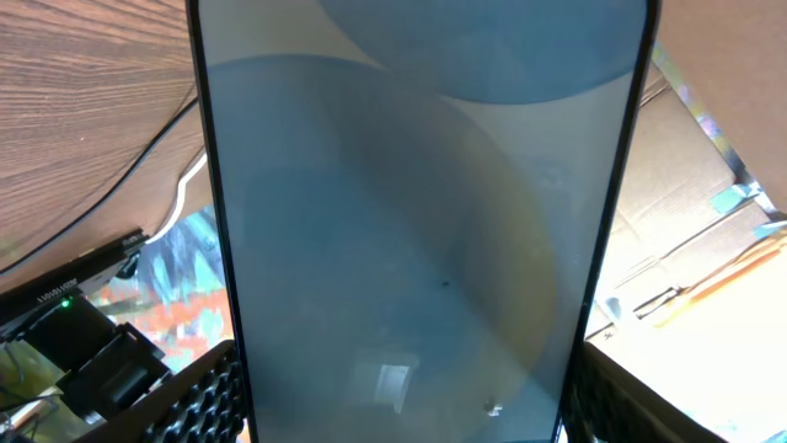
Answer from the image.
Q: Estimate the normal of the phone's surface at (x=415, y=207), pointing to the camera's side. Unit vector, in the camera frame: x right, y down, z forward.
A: x=-0.04, y=0.33, z=-0.94
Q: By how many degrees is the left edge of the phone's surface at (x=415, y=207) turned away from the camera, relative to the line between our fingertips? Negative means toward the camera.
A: 2
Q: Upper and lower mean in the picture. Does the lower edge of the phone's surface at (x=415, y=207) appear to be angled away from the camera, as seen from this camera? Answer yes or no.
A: yes
